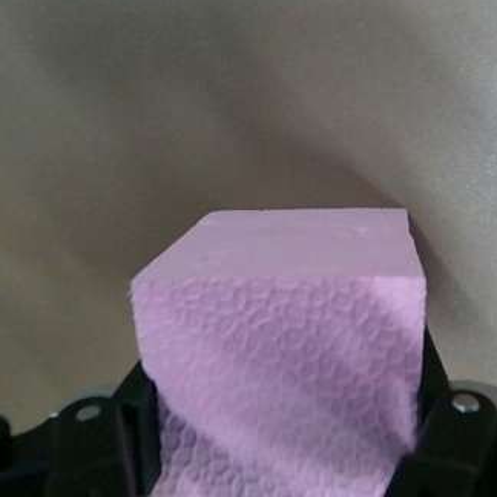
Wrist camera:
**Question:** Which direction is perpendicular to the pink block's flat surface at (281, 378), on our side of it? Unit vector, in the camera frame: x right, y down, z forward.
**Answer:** (-0.18, 0.31, -0.93)

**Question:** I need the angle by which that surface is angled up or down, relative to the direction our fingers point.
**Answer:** 0 degrees

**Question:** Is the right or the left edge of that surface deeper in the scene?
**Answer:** left

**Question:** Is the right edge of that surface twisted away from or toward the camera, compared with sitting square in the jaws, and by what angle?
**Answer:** toward by 3 degrees

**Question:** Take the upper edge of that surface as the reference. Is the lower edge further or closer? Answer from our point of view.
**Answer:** further

